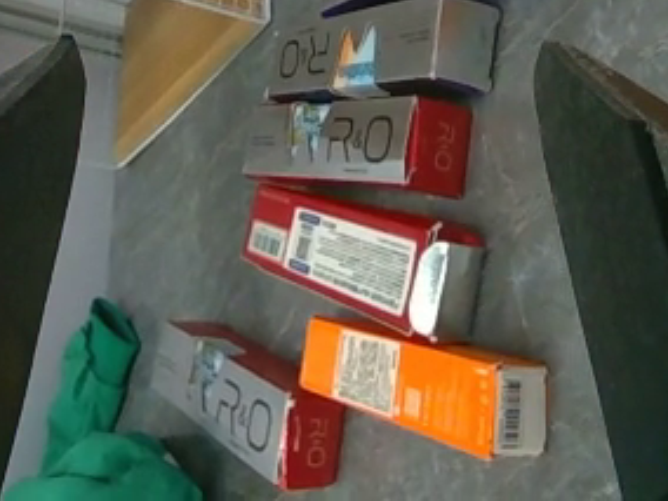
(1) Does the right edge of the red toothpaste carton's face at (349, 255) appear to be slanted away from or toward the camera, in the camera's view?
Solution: toward the camera
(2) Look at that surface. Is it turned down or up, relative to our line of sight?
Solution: up
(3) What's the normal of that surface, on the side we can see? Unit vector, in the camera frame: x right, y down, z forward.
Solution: [-0.82, -0.13, -0.56]
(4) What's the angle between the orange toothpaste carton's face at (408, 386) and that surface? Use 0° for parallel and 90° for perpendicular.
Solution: 1 degree
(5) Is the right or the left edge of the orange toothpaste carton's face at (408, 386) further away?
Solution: the left edge
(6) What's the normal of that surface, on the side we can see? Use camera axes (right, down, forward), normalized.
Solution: [-0.83, -0.12, -0.54]
